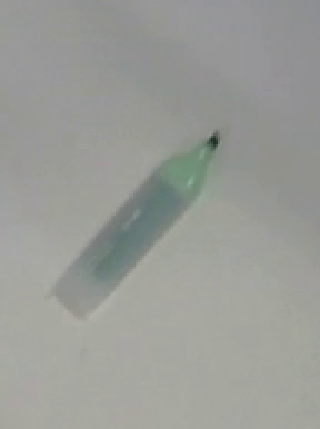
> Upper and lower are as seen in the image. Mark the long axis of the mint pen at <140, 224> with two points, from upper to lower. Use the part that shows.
<219, 135> and <64, 307>
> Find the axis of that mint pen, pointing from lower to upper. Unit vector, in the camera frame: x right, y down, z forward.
(0.67, -0.74, -0.03)
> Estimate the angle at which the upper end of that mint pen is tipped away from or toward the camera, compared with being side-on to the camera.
Toward by 3 degrees.
